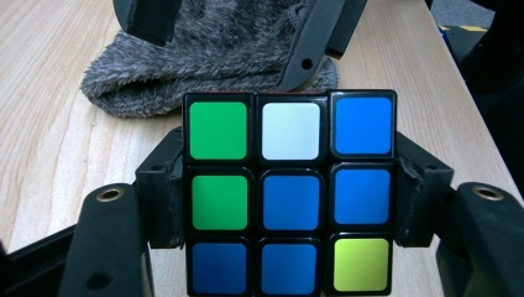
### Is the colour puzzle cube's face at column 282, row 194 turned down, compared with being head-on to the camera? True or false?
true

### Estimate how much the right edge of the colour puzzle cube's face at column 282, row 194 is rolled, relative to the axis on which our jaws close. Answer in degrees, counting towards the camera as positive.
0

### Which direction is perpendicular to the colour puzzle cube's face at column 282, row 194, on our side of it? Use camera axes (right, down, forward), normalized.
(0.00, 0.09, -1.00)

